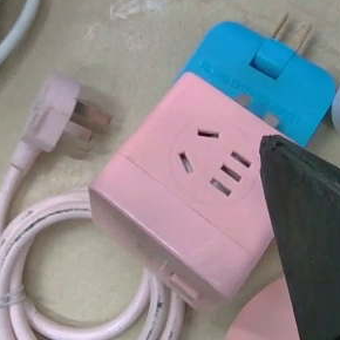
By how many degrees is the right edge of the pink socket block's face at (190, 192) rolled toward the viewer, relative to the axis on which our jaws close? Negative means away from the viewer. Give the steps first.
Normal (right, down, forward): [0.09, -0.31, -0.95]
Line between the fingertips: [1.00, -0.01, 0.08]
Result: -1
